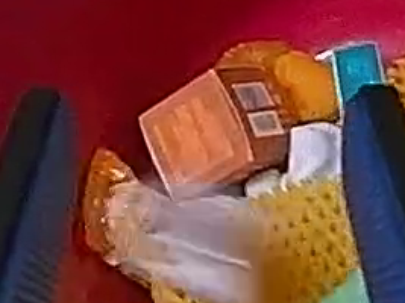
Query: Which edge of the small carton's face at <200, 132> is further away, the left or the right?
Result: Left
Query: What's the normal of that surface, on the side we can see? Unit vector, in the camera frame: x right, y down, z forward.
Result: (-0.48, 0.01, -0.88)
